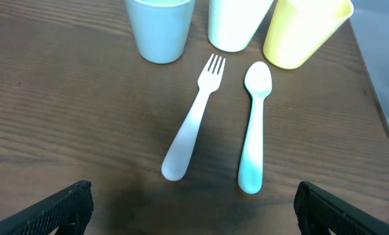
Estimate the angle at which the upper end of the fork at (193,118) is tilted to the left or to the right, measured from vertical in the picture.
22° right

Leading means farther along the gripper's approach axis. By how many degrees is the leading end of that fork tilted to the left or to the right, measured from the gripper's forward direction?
21° right

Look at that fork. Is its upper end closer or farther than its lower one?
Farther

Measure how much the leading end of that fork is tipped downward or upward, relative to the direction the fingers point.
30° up

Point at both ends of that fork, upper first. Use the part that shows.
(219,56) and (168,180)

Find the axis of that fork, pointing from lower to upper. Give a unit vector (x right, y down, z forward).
[0.32, -0.78, 0.54]

